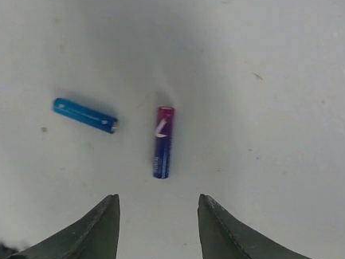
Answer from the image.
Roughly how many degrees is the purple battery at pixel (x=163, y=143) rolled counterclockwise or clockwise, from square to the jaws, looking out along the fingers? Clockwise by 5 degrees.
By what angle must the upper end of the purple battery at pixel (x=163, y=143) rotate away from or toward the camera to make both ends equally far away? Turn it away from the camera by 17 degrees.
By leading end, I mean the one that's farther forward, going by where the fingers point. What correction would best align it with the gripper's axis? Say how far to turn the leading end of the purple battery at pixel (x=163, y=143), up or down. Turn it down by 60 degrees.
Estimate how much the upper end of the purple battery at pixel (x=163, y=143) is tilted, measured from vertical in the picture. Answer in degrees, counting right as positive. 4
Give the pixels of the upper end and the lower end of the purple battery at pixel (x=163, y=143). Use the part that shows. (x=165, y=106) and (x=160, y=178)
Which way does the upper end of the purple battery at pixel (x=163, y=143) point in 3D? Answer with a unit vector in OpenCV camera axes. [0.08, -0.97, -0.24]
